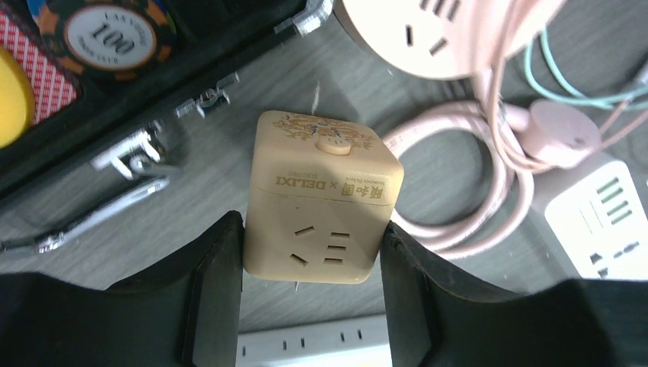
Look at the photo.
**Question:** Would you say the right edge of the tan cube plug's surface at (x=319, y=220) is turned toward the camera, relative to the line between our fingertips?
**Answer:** no

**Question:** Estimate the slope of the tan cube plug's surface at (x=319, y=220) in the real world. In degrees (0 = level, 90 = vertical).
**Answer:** 3°

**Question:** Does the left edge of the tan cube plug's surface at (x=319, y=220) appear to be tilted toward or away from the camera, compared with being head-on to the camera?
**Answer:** toward

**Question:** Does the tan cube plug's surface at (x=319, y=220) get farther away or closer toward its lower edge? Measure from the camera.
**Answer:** farther away

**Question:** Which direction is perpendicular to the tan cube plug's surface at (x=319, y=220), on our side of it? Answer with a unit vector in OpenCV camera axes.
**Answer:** x=0.15, y=0.45, z=-0.88

